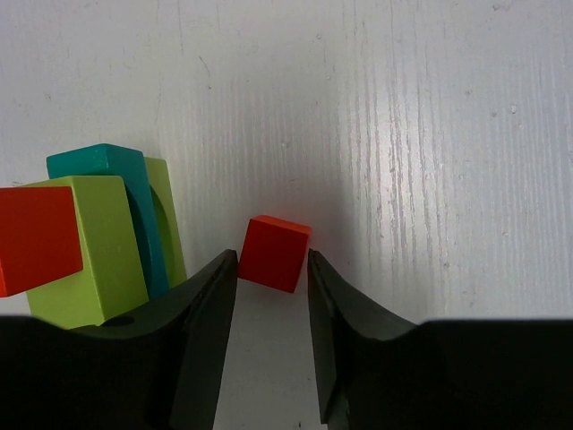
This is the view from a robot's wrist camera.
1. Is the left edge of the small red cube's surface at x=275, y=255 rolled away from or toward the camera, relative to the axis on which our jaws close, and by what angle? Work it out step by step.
Normal (right, down, forward): [-0.10, 0.05, -0.99]
Line between the fingertips: [1.00, 0.01, 0.00]
Result: Away by 6°
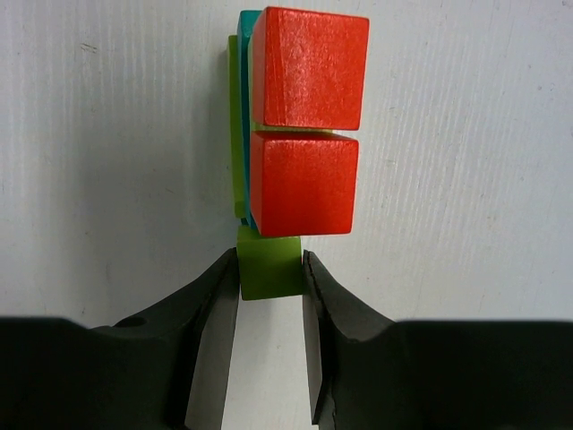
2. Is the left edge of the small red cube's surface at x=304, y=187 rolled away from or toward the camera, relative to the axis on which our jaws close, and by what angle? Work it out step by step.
Normal (right, down, forward): [0.19, 0.29, -0.94]
Line between the fingertips: [1.00, 0.01, 0.00]
Result: Toward by 11°
